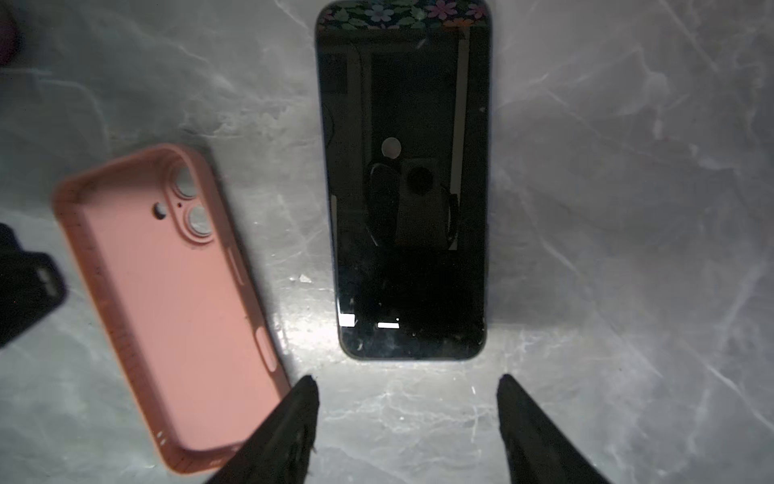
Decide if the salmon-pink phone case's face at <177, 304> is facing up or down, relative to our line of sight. down
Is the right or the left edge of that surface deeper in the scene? left
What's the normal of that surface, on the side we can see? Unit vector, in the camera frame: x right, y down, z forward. [-0.09, 0.18, -0.98]
